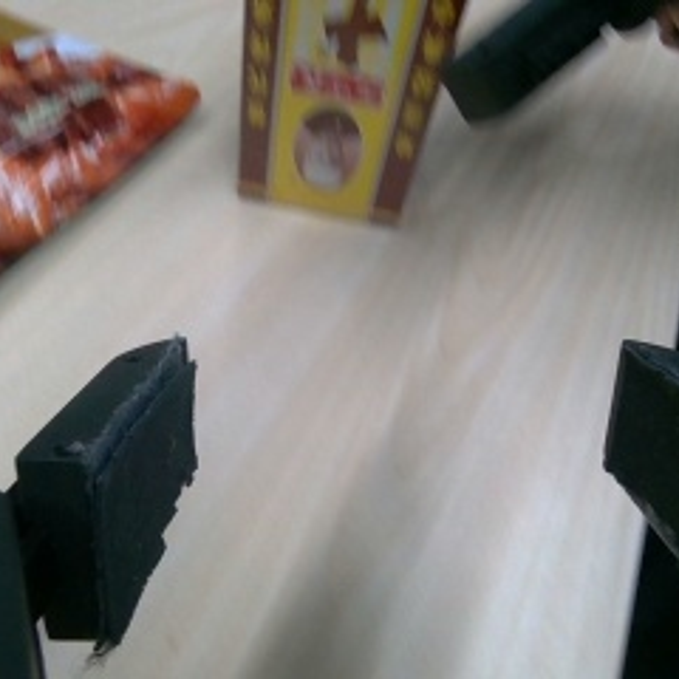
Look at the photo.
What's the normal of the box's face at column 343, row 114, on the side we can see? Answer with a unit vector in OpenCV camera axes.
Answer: [-0.12, 0.74, -0.66]
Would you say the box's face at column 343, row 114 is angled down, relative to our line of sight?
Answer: Yes.
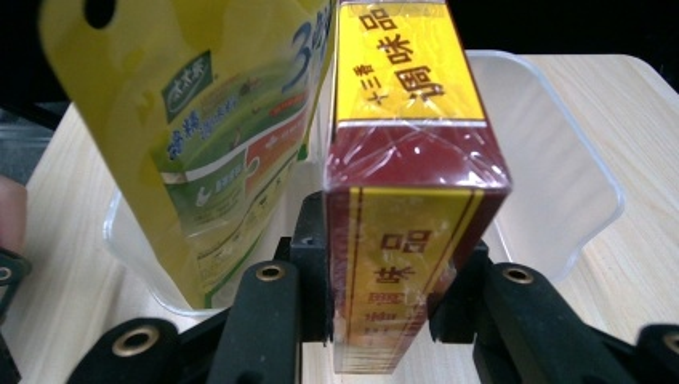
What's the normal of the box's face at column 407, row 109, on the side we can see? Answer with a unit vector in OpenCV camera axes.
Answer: [0.01, -0.55, -0.84]
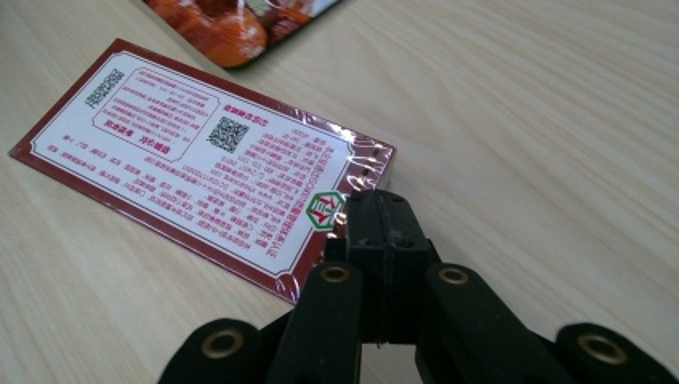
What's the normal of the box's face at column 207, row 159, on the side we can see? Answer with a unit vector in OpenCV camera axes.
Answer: [-0.04, -0.37, -0.93]
